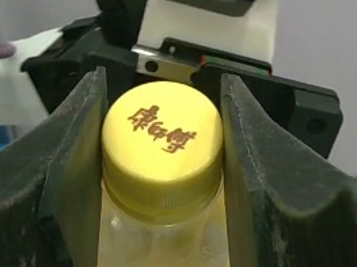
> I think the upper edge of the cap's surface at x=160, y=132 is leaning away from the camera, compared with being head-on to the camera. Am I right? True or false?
true
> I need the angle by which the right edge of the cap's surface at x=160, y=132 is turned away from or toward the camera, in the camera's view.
0 deg
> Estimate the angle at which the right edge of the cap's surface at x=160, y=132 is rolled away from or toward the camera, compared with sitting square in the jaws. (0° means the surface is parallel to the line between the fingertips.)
away from the camera by 4 deg
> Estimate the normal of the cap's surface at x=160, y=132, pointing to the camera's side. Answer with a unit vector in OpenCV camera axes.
(0.02, -0.62, -0.79)
